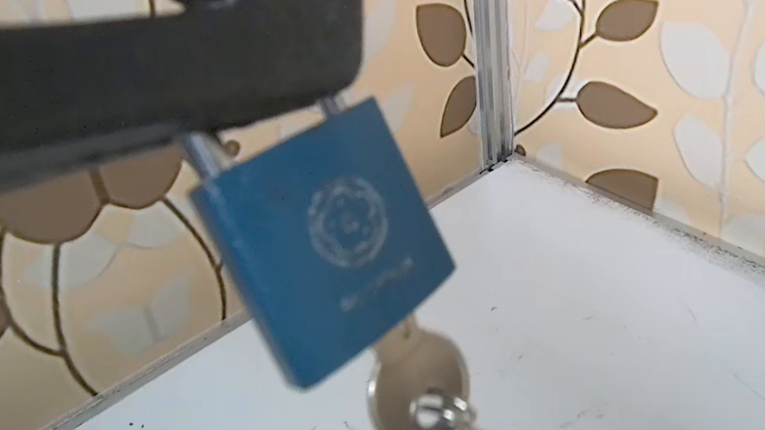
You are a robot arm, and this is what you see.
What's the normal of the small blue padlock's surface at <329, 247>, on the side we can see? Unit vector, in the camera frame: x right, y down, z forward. [0.42, -0.08, -0.90]
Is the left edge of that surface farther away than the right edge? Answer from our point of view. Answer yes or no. no
